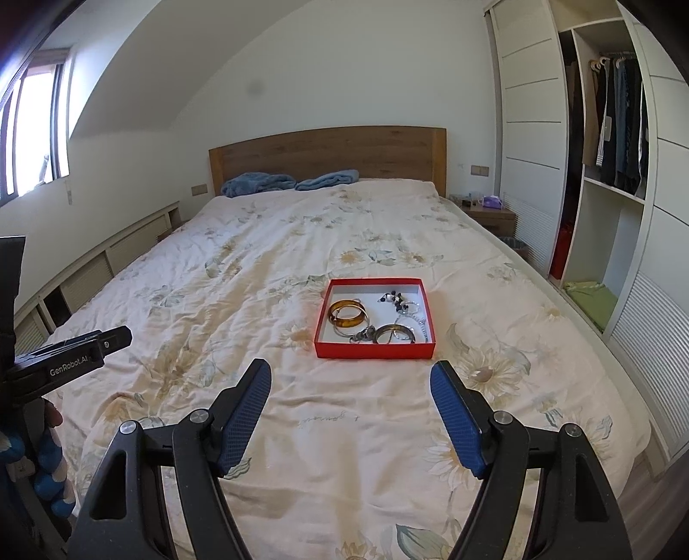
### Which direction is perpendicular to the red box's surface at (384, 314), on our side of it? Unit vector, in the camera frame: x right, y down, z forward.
x=-0.07, y=-0.85, z=-0.53

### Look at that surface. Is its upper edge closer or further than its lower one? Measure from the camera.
further

